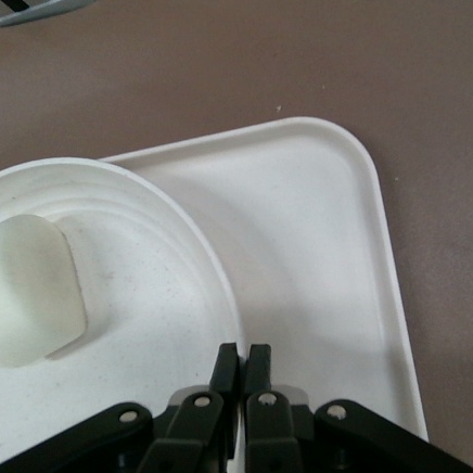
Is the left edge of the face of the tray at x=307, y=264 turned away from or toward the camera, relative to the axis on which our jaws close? away from the camera
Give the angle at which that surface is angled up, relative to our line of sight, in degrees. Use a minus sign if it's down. 4
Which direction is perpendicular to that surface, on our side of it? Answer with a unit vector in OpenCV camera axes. x=-0.28, y=-0.14, z=-0.95
